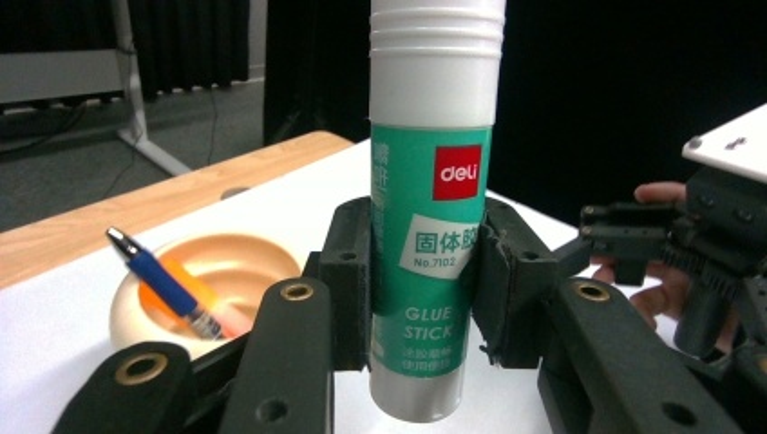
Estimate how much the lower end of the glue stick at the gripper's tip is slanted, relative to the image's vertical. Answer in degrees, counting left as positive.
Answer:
4
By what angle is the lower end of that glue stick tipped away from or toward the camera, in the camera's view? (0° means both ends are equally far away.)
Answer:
20 deg away
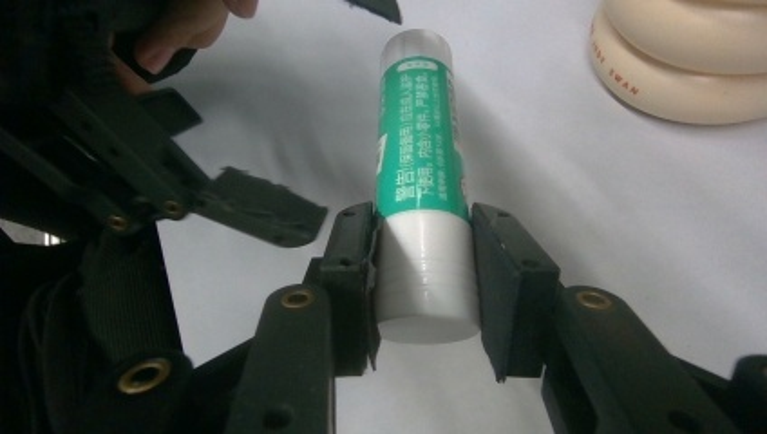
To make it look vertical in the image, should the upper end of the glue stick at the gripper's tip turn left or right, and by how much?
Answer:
turn it 4 deg right
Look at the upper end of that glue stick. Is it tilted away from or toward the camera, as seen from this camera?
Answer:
away
